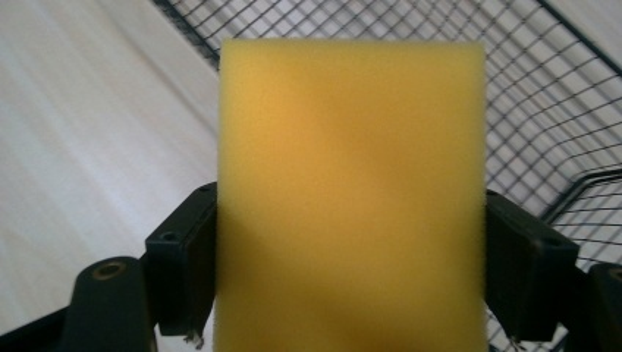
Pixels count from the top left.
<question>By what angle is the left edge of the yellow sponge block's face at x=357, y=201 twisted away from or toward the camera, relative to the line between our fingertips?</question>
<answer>away from the camera by 1°</answer>
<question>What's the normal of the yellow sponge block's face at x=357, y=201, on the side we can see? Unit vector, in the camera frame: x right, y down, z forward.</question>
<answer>(0.00, 0.03, -1.00)</answer>
